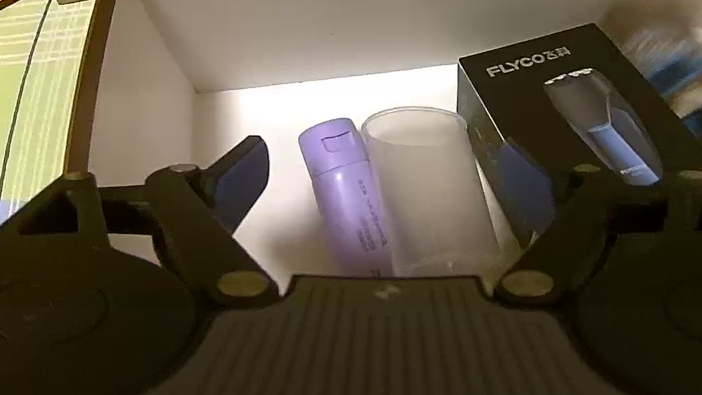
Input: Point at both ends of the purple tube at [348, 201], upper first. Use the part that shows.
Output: [329, 120] and [368, 282]
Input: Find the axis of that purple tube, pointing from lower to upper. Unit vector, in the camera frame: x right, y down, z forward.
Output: x=-0.22, y=-0.97, z=0.11
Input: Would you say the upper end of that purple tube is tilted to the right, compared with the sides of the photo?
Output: No.
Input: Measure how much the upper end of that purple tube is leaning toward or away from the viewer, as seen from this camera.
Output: 6 degrees away.
